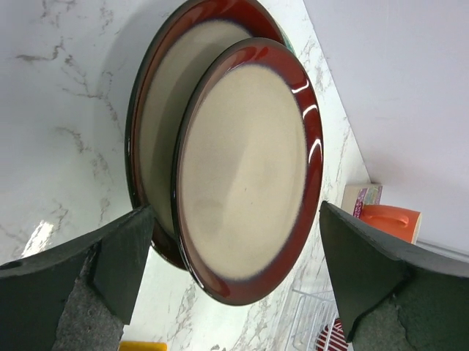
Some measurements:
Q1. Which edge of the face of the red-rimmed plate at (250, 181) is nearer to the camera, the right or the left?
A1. Left.

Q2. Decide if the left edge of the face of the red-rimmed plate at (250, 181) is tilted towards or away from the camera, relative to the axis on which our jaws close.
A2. Towards.

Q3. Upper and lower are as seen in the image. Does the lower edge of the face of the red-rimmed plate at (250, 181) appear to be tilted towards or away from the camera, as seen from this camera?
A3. Away.

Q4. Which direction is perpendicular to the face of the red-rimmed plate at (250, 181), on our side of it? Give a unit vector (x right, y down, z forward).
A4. [0.77, 0.12, -0.63]

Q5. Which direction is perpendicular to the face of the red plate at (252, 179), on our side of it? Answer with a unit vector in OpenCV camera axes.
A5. [0.77, 0.12, -0.63]

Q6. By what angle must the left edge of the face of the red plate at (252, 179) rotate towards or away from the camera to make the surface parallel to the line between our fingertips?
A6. Turn it 51° away from the camera.

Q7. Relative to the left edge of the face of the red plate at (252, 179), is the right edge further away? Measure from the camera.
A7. Yes.

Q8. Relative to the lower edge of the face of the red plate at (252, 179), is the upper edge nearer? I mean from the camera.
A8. Yes.

